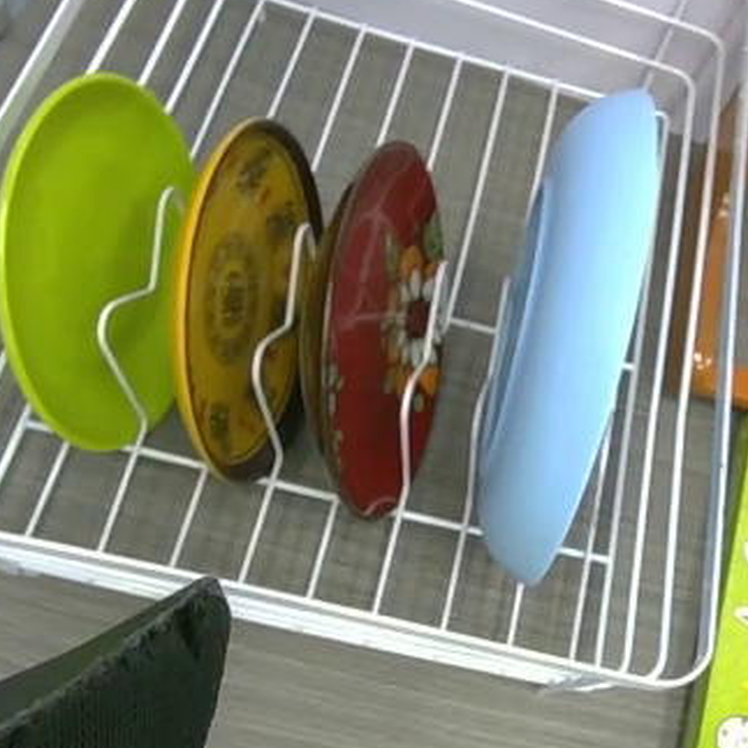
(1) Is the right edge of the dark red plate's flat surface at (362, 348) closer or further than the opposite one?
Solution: further
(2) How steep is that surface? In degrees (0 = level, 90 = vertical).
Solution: 67°
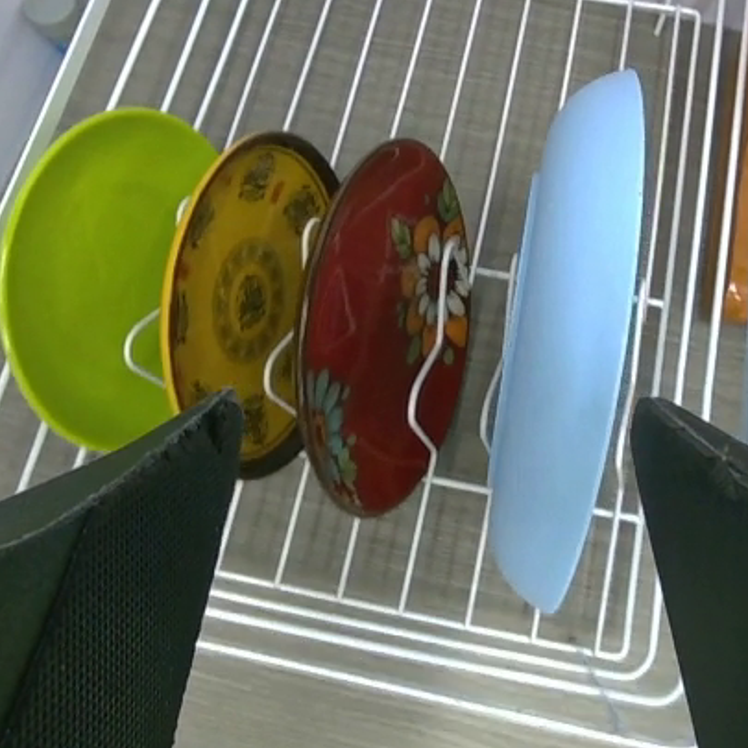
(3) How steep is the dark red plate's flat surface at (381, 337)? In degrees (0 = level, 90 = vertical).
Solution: 70°
